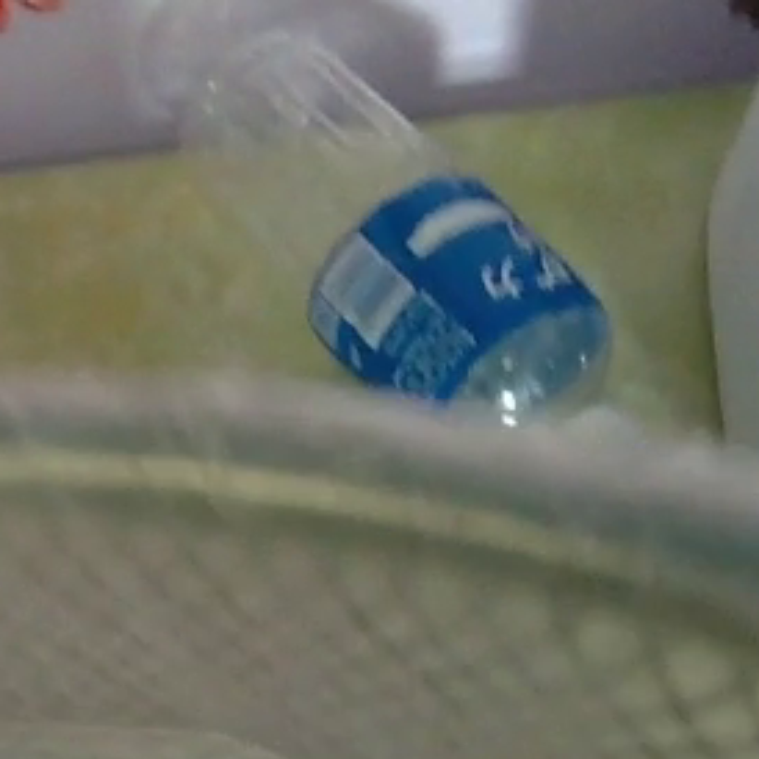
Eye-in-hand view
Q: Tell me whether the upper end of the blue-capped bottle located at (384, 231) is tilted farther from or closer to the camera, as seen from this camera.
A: Farther
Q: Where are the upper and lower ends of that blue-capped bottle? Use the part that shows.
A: (197, 41) and (569, 419)
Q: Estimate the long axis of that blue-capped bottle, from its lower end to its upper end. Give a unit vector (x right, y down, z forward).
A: (-0.55, -0.64, 0.54)
